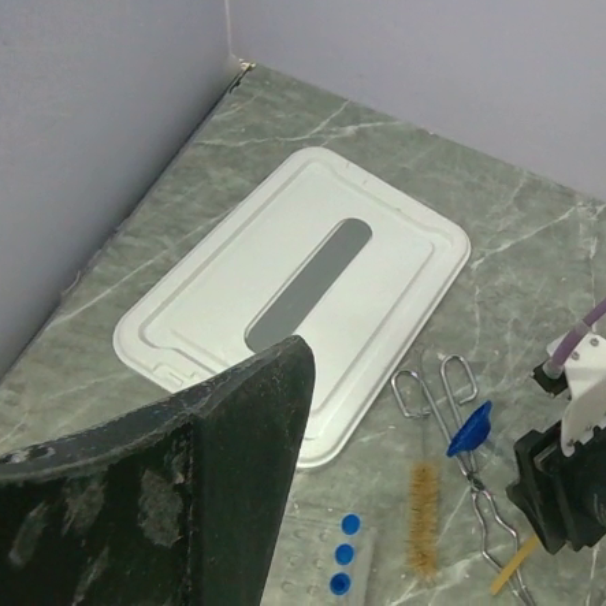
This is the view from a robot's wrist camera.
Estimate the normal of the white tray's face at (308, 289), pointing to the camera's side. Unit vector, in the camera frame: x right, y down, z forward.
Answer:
x=-0.01, y=-0.45, z=-0.89
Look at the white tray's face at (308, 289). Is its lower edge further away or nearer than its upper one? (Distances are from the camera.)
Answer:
Nearer
